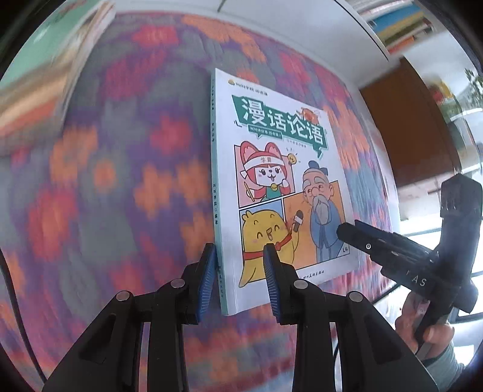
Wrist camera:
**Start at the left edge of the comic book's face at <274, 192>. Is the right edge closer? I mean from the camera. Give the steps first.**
Normal (right, down, forward): (0.44, -0.23, -0.87)
Result: No

